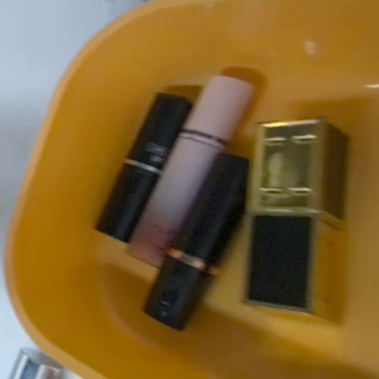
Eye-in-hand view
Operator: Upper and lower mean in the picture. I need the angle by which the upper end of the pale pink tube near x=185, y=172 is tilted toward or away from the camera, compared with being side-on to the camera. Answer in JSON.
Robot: {"direction": "away", "degrees": 5}
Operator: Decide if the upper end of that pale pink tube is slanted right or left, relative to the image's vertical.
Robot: Right.
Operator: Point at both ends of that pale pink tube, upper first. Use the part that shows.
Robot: x=234, y=78 and x=141, y=259
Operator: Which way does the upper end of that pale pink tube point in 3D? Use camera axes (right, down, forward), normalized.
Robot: (0.40, -0.91, 0.06)
